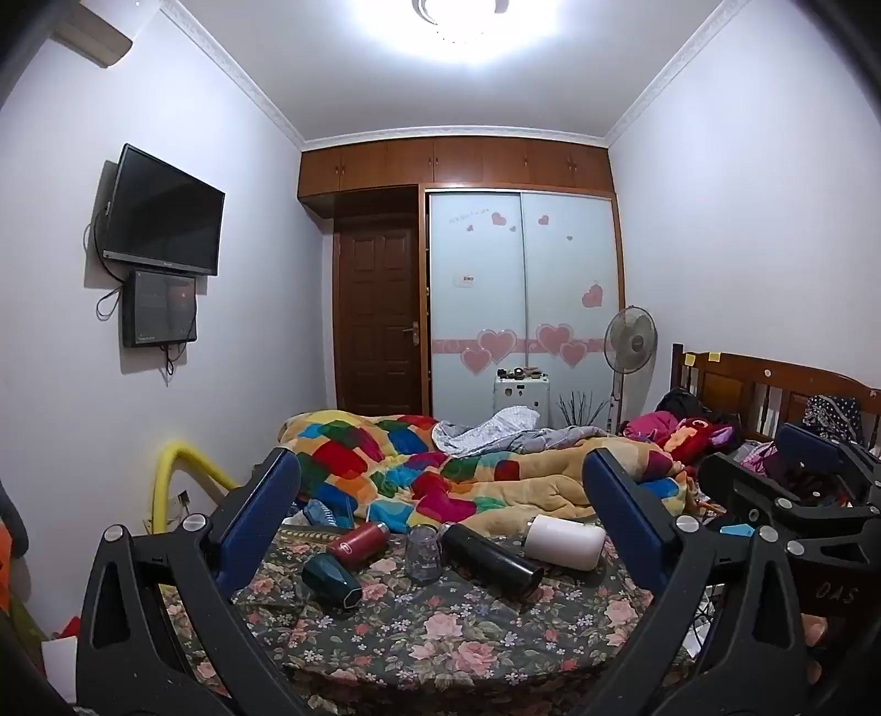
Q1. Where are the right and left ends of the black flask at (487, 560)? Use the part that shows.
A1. (535, 590) and (440, 528)

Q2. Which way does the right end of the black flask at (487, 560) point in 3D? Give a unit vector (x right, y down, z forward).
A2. x=0.64, y=0.15, z=-0.75

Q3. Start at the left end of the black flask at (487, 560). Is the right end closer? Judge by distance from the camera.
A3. yes

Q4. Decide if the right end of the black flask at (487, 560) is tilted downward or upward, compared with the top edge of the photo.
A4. down

